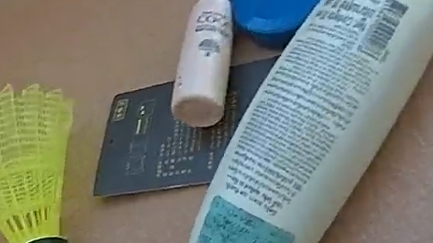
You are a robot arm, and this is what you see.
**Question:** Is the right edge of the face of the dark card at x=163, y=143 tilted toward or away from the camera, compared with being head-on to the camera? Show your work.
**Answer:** Normal (right, down, forward): [-0.45, -0.49, -0.74]
Result: Toward the camera.

